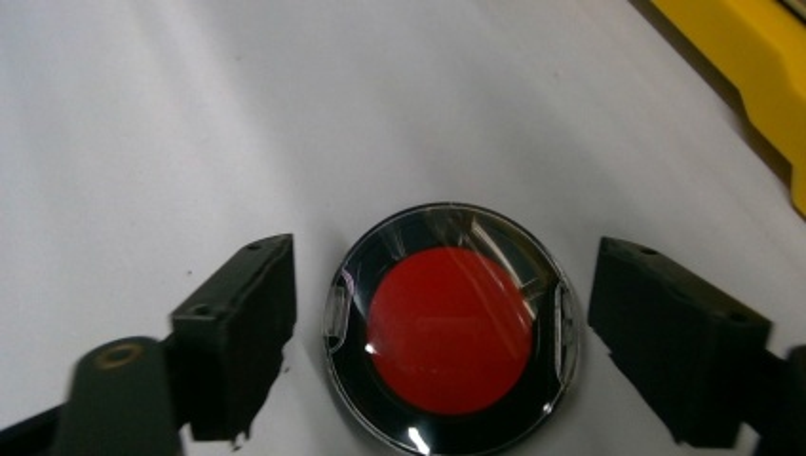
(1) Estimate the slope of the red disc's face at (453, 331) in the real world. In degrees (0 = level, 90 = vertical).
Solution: 1 degree
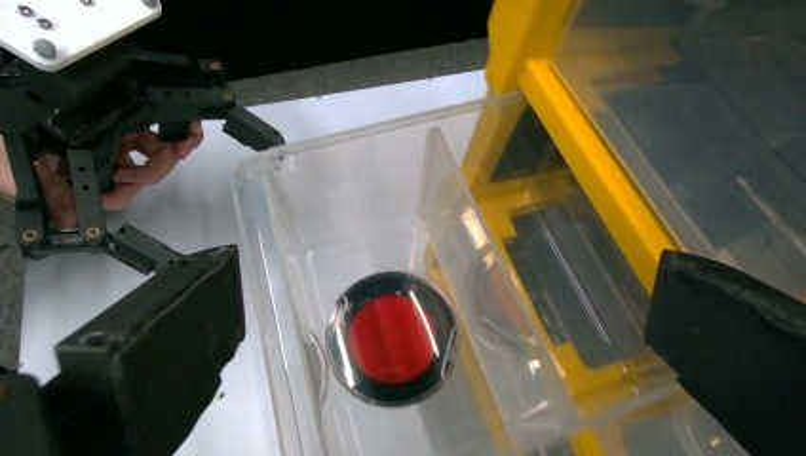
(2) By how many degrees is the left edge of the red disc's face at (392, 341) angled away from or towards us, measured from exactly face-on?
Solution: towards us by 1 degree
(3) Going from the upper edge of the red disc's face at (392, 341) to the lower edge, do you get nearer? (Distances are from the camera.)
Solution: yes
